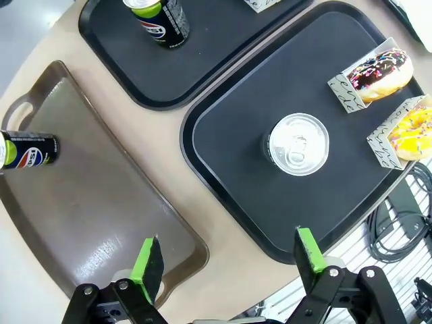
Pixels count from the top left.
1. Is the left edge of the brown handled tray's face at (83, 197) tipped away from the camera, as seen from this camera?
Yes.
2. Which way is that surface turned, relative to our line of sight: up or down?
Down.
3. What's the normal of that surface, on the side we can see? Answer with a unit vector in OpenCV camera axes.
(-0.09, 0.08, -0.99)
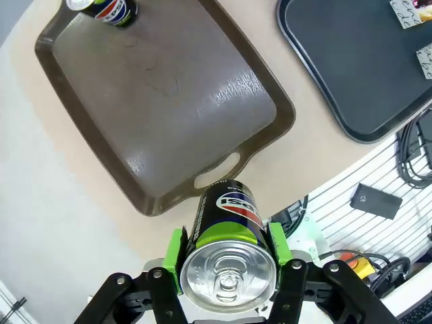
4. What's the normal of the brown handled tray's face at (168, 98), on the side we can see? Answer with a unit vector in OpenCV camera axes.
(-0.10, 0.28, -0.95)
